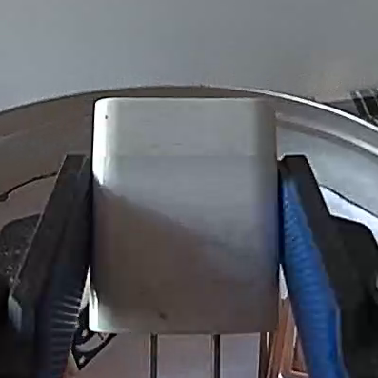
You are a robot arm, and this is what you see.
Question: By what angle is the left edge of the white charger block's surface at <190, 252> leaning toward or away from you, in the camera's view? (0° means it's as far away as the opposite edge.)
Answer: 1 degree toward

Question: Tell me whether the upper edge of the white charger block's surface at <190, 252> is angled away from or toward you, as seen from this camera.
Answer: Toward

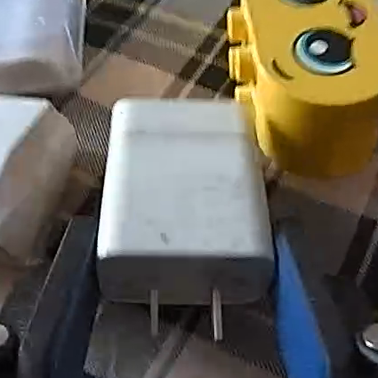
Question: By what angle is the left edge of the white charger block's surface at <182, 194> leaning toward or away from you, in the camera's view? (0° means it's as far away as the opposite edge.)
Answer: 3 degrees toward

